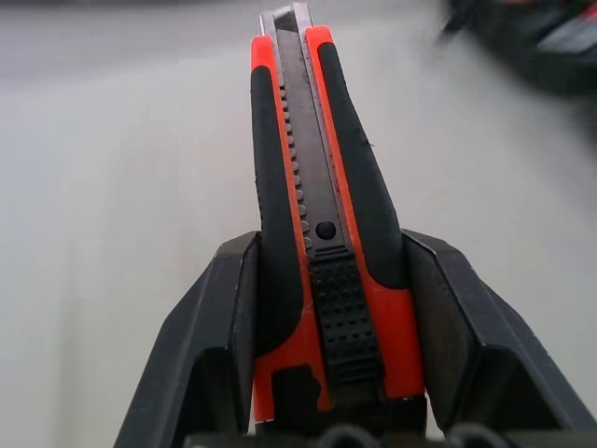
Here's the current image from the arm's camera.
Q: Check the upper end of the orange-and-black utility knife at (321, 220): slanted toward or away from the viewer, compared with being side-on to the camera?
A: Away
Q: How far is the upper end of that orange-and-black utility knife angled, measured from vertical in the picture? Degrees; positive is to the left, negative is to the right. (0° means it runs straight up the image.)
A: 9
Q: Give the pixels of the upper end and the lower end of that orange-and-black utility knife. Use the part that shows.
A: (285, 4) and (355, 435)
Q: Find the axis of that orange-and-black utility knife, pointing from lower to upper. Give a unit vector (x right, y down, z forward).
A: [-0.11, -0.87, 0.48]
